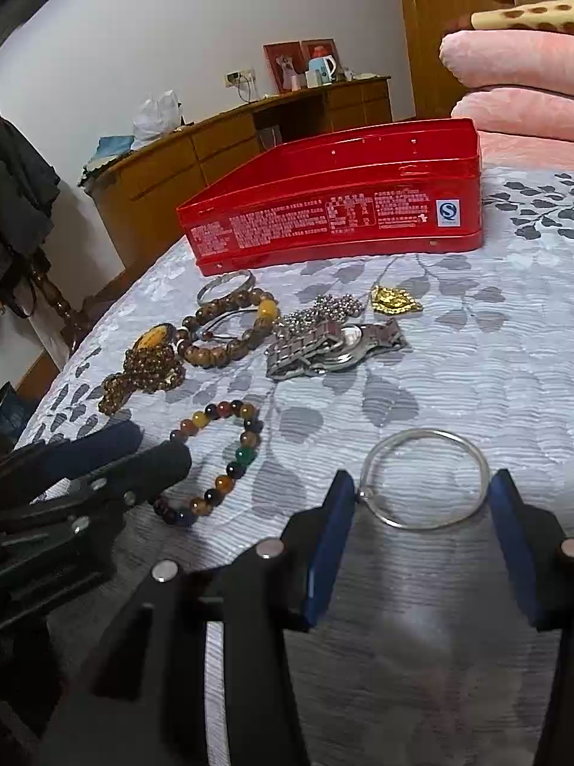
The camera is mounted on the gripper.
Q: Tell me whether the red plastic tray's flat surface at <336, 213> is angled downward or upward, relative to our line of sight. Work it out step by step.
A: Normal (right, down, forward): (-0.33, 0.74, -0.58)
Result: Downward.
